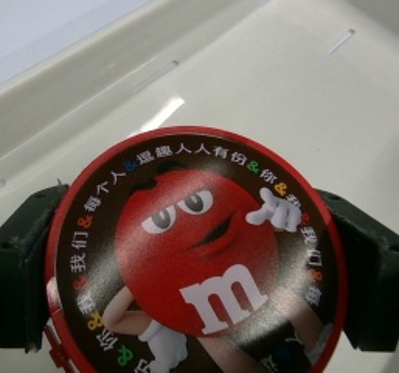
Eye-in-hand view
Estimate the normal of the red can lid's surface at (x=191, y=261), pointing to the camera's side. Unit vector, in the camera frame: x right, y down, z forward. x=0.20, y=-0.31, z=-0.93
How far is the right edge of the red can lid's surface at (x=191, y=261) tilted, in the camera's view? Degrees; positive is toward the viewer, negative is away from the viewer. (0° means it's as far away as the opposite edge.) -11
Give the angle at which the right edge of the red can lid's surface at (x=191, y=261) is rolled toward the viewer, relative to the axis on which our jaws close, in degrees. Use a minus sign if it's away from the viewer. -4
